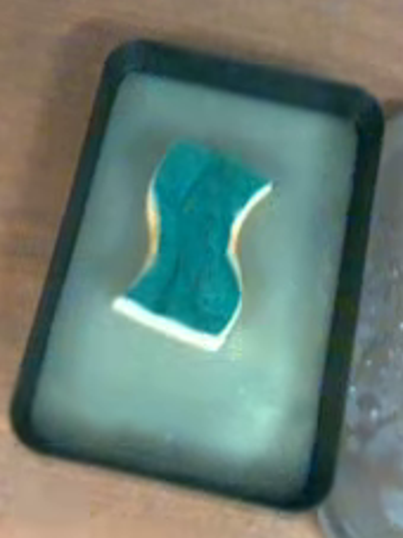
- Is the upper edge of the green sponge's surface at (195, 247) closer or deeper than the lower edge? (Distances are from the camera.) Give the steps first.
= Normal (right, down, forward): (0.09, -0.24, -0.97)
Result: Deeper.
